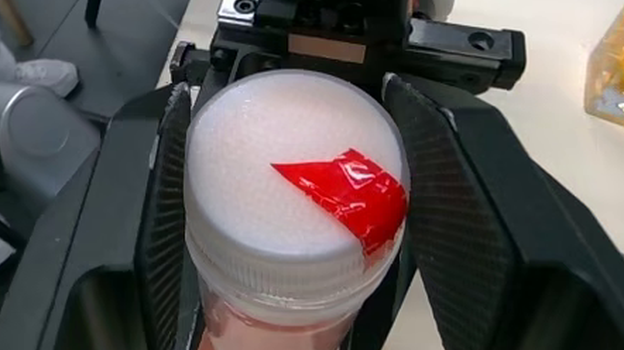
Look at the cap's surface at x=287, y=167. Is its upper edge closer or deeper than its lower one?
deeper
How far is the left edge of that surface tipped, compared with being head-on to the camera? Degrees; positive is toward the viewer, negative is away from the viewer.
2
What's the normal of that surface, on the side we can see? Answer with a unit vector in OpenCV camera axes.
x=0.05, y=-0.57, z=-0.82
